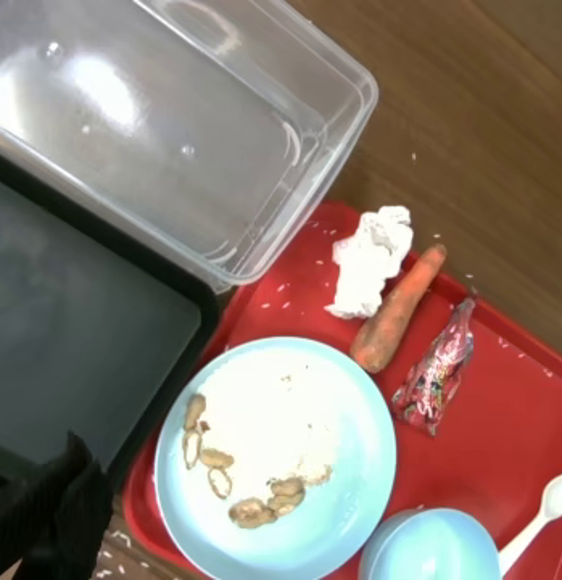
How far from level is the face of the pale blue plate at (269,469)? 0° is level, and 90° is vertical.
1°
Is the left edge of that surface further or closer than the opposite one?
closer
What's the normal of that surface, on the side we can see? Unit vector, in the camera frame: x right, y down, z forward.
[0.22, -0.15, -0.96]
